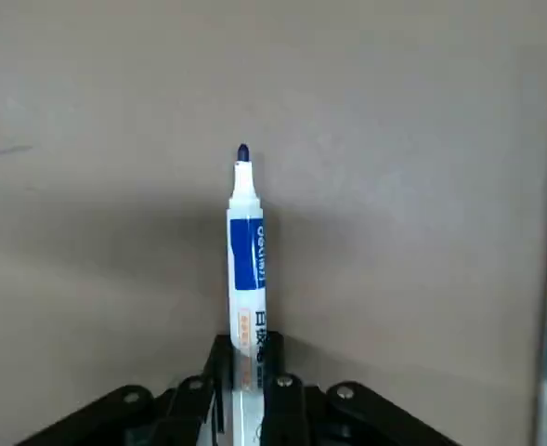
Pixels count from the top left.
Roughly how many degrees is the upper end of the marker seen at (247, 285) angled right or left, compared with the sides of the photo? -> 1° left
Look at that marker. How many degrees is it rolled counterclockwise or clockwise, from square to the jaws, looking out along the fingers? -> 1° counterclockwise
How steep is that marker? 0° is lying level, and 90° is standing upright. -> 4°
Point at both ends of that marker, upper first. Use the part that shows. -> (244, 144) and (250, 445)
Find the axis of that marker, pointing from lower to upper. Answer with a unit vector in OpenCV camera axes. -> x=-0.02, y=-1.00, z=0.03
